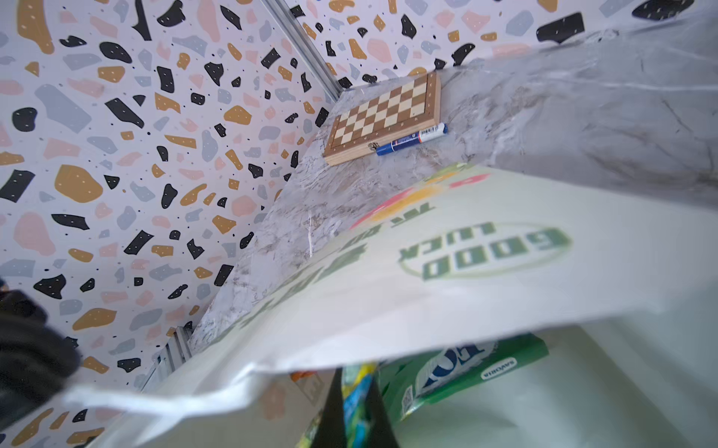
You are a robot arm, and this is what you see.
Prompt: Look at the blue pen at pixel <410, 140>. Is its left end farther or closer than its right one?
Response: Farther

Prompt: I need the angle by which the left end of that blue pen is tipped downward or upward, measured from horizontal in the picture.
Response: 20° downward

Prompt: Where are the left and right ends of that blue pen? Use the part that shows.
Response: <376, 152> and <447, 127>

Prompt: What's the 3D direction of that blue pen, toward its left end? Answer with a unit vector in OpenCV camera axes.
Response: (-0.80, 0.12, 0.59)

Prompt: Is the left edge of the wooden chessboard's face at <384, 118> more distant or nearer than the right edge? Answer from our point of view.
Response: More distant

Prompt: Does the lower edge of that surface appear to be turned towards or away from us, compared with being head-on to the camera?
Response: Towards us

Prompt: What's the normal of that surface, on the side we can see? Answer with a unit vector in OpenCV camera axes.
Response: (-0.53, -0.47, -0.70)

